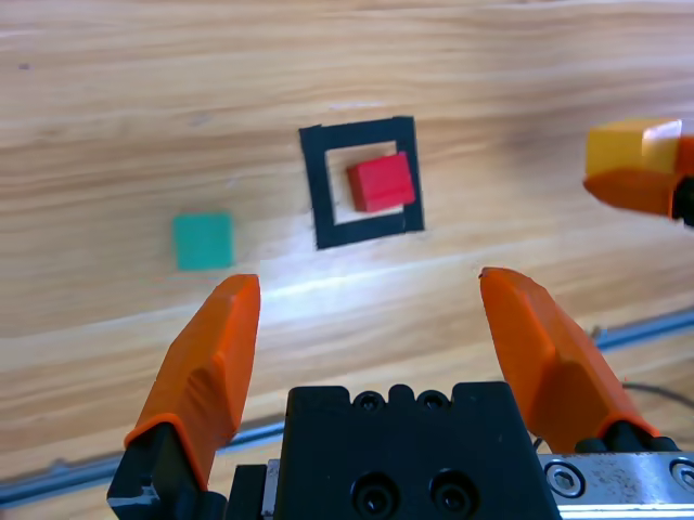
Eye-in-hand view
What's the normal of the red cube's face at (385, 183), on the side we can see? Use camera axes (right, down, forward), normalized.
(0.35, 0.14, -0.93)
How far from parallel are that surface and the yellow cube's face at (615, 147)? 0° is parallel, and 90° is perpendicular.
88 degrees
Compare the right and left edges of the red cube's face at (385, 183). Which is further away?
Right
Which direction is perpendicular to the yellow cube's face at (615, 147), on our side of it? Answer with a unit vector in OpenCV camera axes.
(-0.90, 0.27, -0.34)
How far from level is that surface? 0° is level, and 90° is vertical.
81 degrees
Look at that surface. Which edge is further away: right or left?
Left
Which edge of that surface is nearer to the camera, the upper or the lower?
Upper
